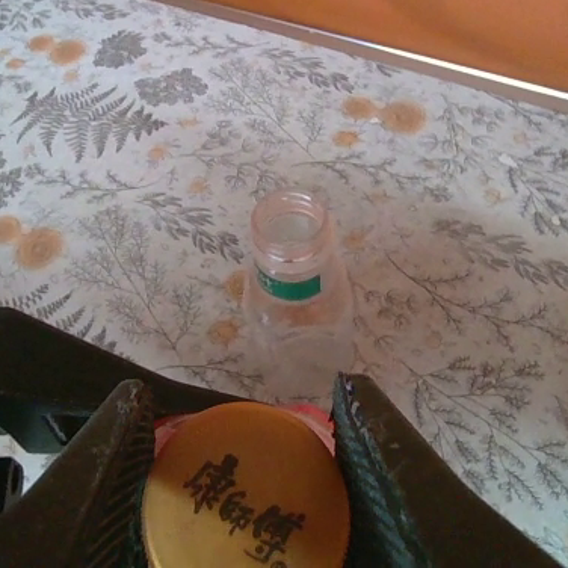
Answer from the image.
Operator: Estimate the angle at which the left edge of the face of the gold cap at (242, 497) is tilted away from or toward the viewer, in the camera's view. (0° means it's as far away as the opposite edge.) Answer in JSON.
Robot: {"direction": "toward", "degrees": 6}
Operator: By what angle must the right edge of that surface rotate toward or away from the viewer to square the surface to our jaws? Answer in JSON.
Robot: {"turn": "toward", "degrees": 6}
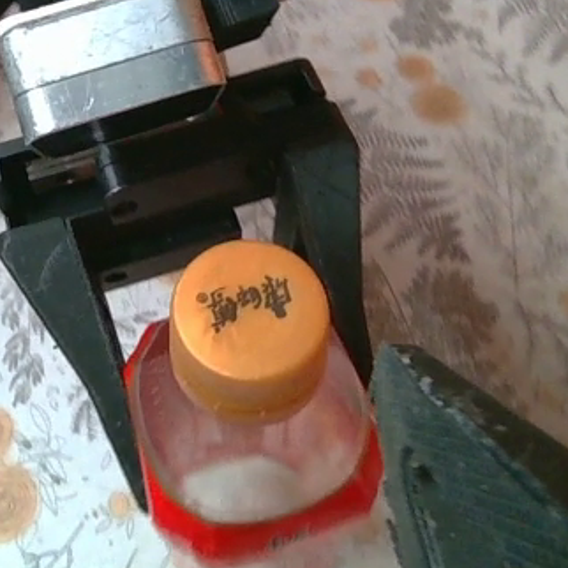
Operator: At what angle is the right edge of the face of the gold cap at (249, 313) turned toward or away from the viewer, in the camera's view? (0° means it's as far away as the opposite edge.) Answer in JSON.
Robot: {"direction": "none", "degrees": 0}
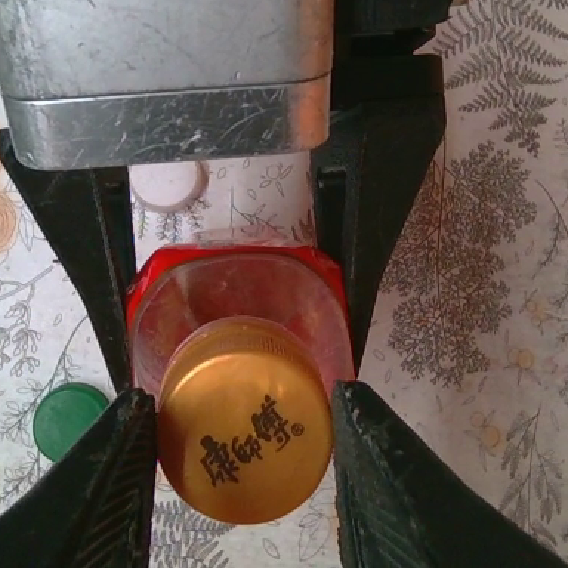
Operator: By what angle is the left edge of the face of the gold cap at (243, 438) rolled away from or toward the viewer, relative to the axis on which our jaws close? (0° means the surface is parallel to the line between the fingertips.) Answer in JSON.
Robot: {"direction": "none", "degrees": 0}
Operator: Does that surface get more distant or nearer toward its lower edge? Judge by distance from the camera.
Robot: more distant
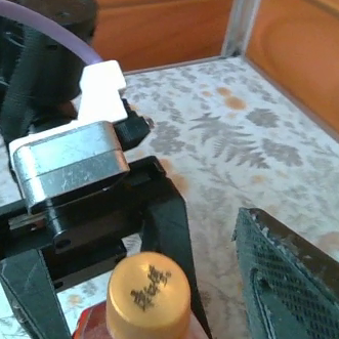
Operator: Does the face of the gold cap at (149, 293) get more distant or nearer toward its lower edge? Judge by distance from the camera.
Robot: nearer
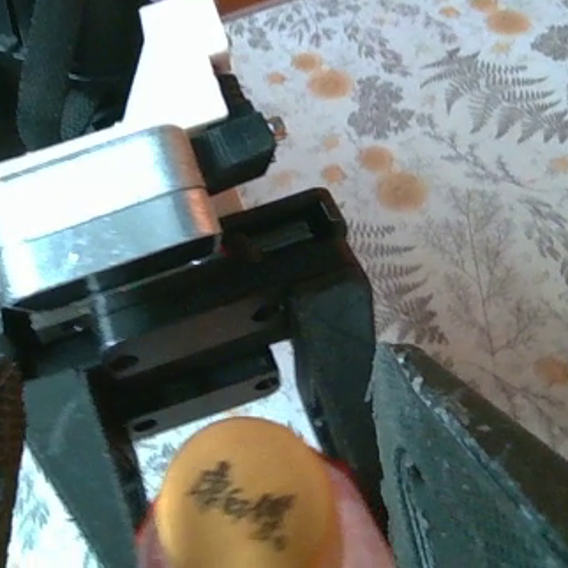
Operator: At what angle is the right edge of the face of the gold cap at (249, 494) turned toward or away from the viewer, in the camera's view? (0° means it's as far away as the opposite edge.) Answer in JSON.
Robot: {"direction": "toward", "degrees": 5}
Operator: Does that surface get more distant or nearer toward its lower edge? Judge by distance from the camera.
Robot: nearer
